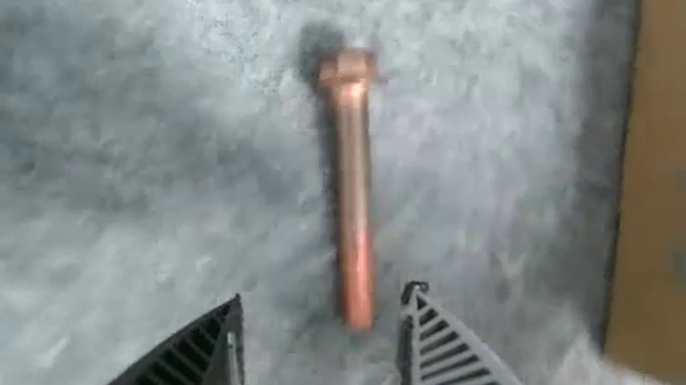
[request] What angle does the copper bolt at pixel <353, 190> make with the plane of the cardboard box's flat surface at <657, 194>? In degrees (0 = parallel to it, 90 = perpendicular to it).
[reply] 11 degrees
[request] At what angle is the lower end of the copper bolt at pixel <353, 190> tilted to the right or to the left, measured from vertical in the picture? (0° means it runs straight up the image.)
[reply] right by 2 degrees
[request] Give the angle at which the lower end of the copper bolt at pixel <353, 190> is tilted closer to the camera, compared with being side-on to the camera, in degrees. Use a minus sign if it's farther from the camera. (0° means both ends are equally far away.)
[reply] -3
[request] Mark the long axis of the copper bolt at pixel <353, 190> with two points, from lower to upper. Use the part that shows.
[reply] <358, 328> and <349, 48>
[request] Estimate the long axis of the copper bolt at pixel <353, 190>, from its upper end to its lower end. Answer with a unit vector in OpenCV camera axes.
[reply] x=0.04, y=1.00, z=0.06
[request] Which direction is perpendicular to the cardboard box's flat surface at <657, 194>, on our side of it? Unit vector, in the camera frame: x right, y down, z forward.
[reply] x=-0.93, y=-0.13, z=-0.34
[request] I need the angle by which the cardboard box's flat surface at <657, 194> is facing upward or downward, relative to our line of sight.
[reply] up by 11 degrees
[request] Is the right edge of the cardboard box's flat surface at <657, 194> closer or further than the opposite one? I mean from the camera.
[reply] closer
